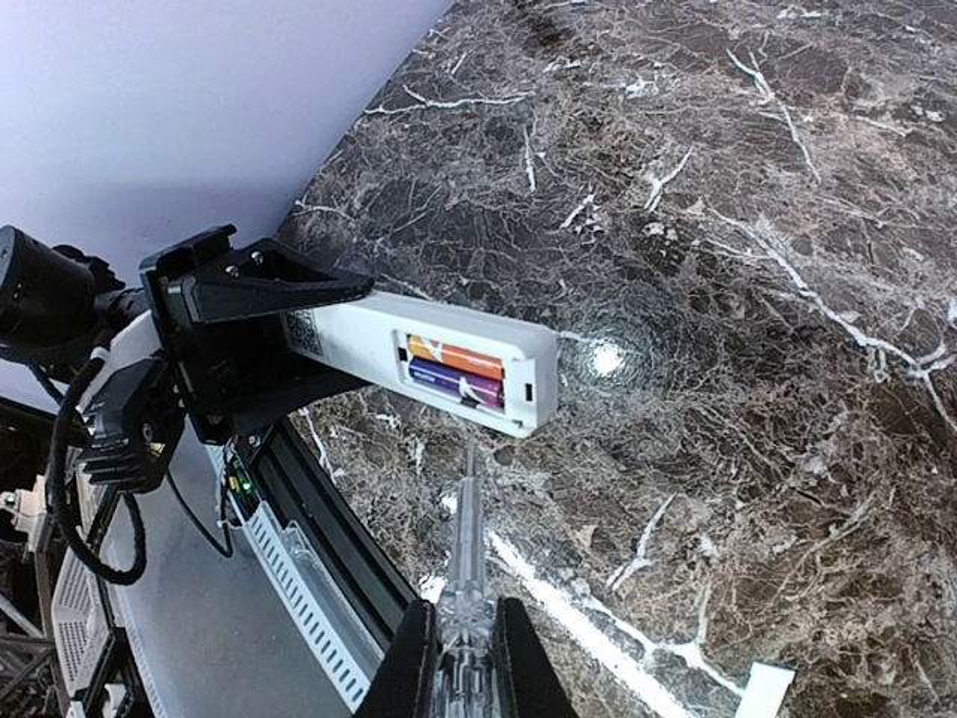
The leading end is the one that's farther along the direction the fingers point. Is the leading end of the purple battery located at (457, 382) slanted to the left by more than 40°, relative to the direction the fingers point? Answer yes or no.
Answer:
yes
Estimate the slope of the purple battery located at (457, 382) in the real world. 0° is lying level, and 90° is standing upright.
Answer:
4°
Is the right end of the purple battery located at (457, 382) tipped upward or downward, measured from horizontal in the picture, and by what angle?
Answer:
downward by 17°
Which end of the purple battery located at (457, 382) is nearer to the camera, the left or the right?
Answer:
the right end
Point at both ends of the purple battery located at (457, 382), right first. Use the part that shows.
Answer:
(506, 397) and (409, 367)
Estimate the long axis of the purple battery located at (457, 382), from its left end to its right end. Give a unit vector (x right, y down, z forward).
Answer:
(0.81, 0.22, -0.54)
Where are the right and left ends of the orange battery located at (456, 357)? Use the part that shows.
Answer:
(504, 371) and (407, 343)
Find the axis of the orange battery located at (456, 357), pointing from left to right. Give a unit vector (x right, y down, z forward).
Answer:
(0.81, 0.23, -0.54)
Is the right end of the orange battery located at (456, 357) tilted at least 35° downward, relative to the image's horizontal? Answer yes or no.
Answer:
no
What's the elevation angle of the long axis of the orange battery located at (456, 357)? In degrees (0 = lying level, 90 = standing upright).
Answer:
4°
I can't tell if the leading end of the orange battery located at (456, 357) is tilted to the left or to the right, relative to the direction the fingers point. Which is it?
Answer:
to the left
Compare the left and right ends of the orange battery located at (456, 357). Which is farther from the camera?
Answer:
the left end
